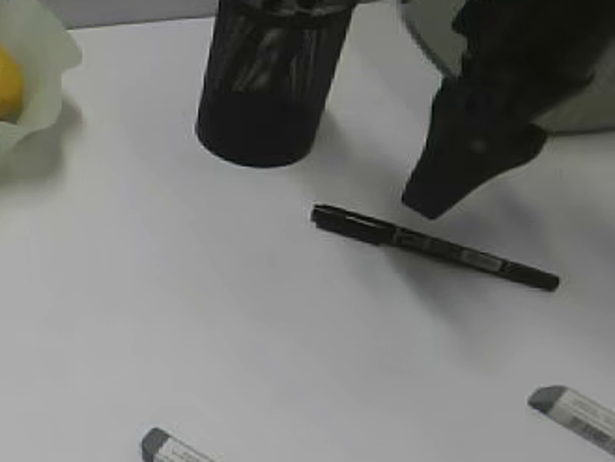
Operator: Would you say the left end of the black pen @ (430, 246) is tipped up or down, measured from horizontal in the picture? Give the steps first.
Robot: Ends: left (312, 212); right (559, 284)
Result: up
